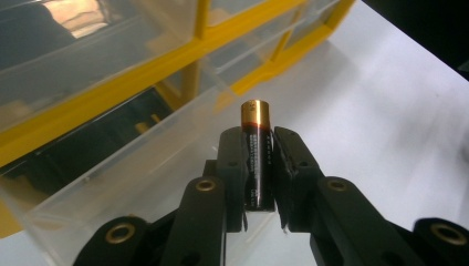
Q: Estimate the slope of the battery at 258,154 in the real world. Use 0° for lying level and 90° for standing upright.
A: 12 degrees
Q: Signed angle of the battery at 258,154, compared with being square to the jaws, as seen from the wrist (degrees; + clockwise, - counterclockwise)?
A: -2
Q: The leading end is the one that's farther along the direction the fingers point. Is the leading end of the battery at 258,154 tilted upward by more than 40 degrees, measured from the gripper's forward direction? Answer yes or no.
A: yes
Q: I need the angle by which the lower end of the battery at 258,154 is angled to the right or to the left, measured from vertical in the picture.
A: right by 3 degrees
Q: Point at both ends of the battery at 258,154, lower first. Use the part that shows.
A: 260,211 and 255,100
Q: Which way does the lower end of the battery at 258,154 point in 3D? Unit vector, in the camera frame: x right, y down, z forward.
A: [0.03, 0.98, -0.22]
